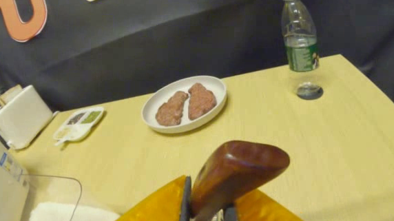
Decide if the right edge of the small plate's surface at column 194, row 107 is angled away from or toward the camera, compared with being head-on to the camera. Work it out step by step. Normal (right, down, forward): x=-0.35, y=-0.74, z=-0.58
Result: toward the camera
